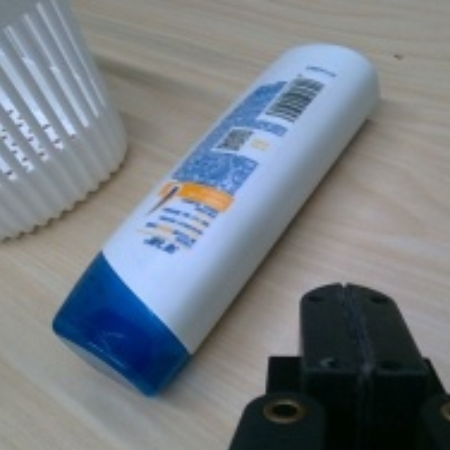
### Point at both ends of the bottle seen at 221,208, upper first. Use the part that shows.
352,46 and 94,366

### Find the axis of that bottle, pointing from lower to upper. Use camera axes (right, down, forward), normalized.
[0.56, -0.71, 0.42]

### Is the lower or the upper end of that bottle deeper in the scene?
upper

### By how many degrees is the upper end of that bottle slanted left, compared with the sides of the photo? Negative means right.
-39

